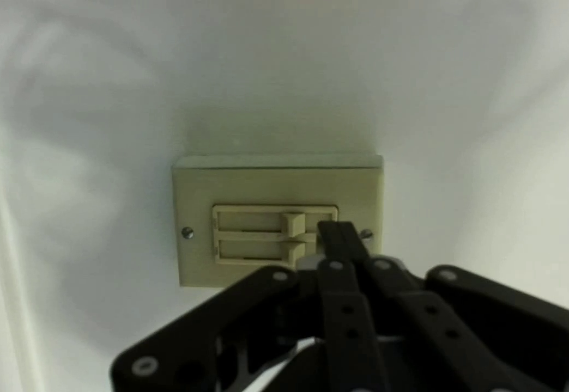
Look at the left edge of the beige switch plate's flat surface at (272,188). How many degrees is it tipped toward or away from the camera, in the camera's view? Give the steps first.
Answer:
Normal (right, down, forward): [-0.08, 0.15, -0.99]
Result: Away by 6°
